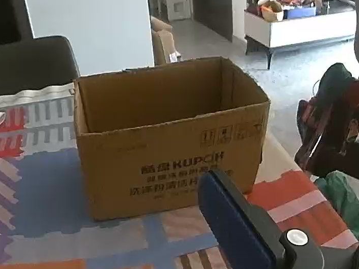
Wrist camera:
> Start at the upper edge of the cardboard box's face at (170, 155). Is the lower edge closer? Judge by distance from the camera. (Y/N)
N
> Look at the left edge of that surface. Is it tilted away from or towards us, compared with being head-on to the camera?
Towards.
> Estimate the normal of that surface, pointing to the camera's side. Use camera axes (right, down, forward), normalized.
[0.26, 0.59, -0.76]
